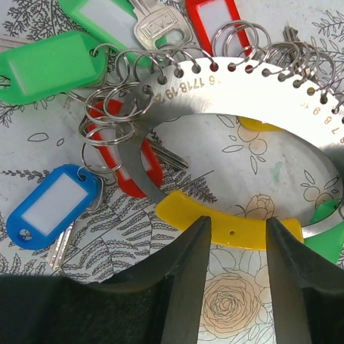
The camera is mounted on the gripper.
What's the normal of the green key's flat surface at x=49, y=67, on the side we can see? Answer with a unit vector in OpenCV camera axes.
(-0.02, 0.14, -0.99)
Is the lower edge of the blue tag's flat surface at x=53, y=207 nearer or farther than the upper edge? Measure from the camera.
Farther.
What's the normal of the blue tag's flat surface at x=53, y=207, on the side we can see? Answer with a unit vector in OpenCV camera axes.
(0.00, 0.19, -0.98)
